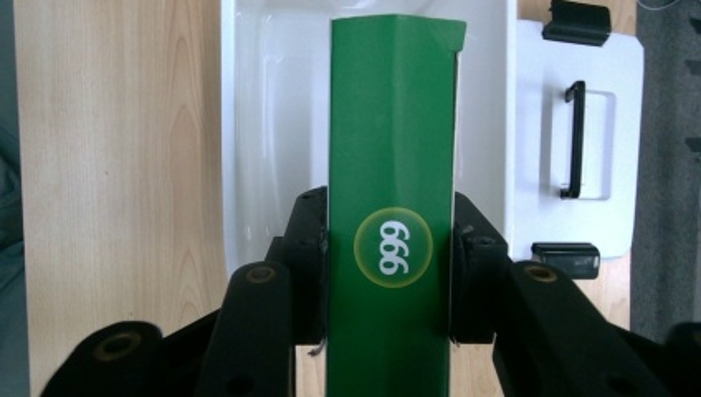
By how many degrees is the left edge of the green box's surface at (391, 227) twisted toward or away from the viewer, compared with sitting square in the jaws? 2° away
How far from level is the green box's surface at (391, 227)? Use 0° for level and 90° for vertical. 11°
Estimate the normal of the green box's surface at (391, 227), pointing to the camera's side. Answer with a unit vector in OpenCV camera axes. [-0.03, 0.04, -1.00]
